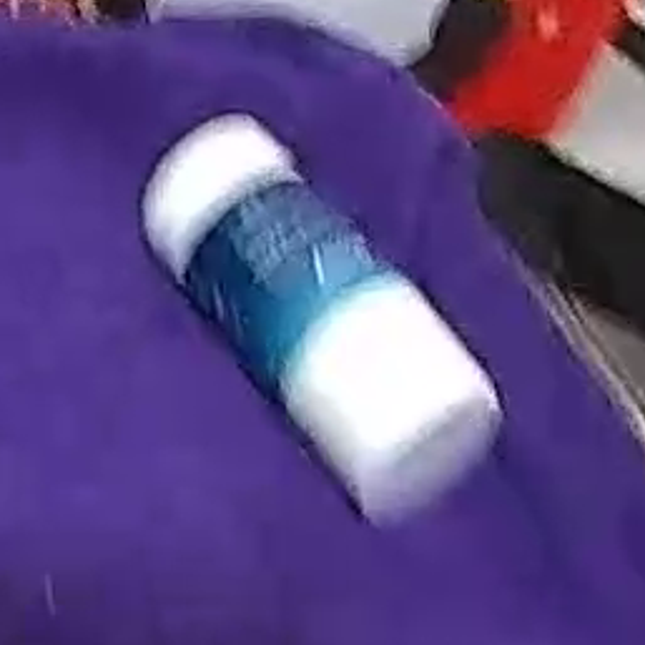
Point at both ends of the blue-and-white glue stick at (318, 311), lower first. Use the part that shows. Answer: (448, 487) and (177, 143)
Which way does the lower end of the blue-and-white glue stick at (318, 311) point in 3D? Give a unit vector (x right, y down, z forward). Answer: [0.58, 0.71, -0.40]
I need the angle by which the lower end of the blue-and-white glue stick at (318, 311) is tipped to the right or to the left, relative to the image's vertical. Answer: 38° right
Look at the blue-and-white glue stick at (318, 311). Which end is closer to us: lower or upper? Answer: lower
